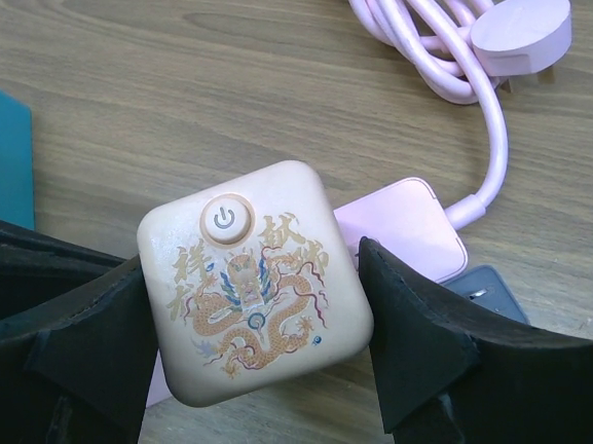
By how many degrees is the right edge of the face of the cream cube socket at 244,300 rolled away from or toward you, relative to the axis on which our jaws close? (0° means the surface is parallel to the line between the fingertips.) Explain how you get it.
Normal (right, down, forward): [0.03, -0.16, -0.99]
Line between the fingertips: [1.00, -0.01, 0.04]
Result: 0 degrees
